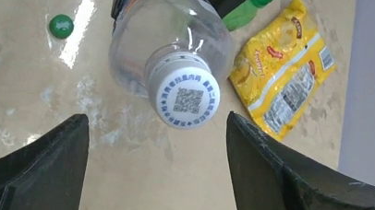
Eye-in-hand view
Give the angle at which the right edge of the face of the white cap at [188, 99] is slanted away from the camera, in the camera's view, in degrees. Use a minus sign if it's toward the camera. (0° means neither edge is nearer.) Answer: 14
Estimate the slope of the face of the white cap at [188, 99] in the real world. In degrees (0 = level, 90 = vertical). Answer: 35 deg
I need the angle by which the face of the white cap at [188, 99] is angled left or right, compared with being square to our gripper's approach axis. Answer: right by 10 deg
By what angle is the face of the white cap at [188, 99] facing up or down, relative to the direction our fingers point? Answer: up by 30 deg
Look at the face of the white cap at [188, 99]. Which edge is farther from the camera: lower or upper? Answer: the lower edge
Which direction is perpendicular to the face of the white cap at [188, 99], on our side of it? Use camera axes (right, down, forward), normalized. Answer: (0.22, 0.40, -0.89)
